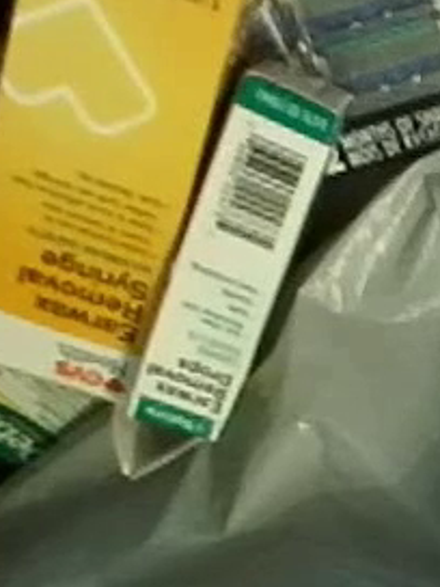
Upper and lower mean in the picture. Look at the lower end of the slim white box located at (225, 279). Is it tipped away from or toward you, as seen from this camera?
Away from me.
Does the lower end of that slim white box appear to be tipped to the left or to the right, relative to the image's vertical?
To the left.
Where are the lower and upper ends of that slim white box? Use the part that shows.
(151, 482) and (300, 74)
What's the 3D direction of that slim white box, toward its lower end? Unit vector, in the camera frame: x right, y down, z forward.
[-0.34, 0.90, 0.29]
